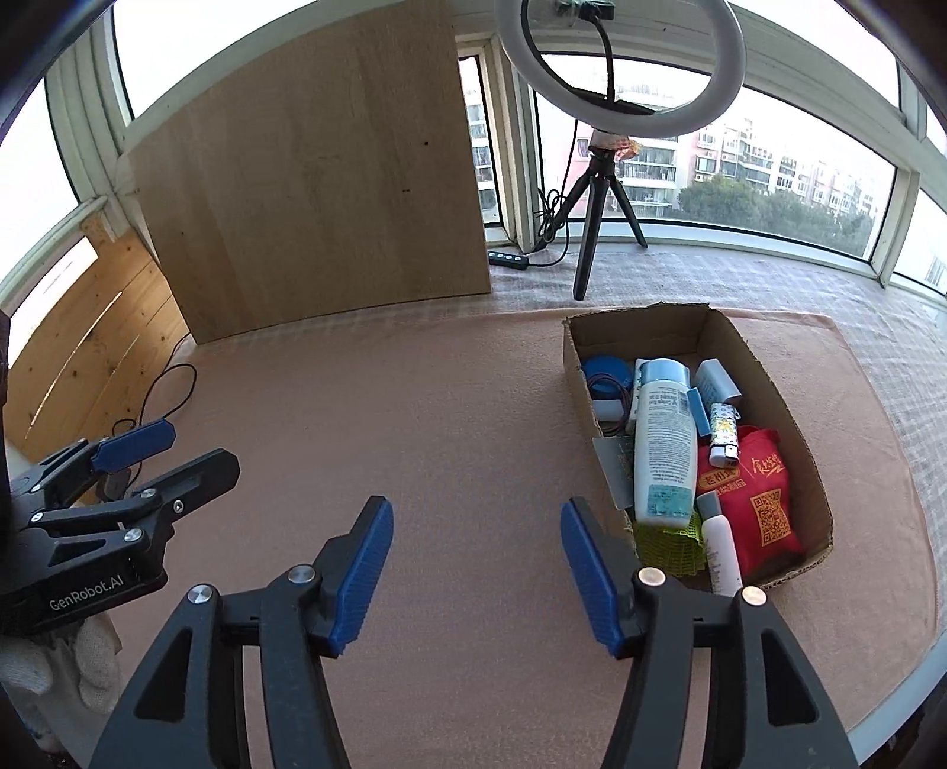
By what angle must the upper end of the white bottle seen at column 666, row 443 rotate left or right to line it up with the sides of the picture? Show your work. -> Ends: upper column 661, row 358; lower column 664, row 529
Result: turn it right by 1°
